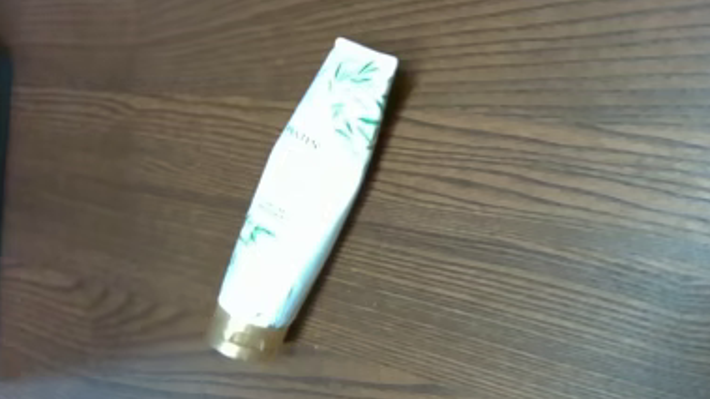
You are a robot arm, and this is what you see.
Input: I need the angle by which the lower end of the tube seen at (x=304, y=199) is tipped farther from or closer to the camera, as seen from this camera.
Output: 7 deg farther.
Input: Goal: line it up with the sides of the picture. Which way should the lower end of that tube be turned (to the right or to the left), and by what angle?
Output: Turn it 24 deg right.
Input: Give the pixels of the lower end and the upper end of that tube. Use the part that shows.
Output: (x=234, y=358) and (x=373, y=46)
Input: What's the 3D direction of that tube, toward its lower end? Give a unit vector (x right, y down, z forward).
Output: [-0.40, 0.91, 0.09]
